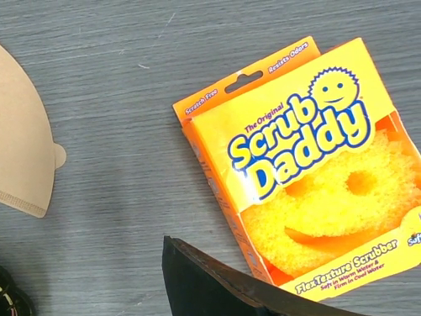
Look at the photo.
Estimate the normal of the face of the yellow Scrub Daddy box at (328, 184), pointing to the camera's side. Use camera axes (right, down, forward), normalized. [0.23, -0.06, -0.97]
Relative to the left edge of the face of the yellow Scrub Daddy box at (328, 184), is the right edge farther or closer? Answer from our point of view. Farther.
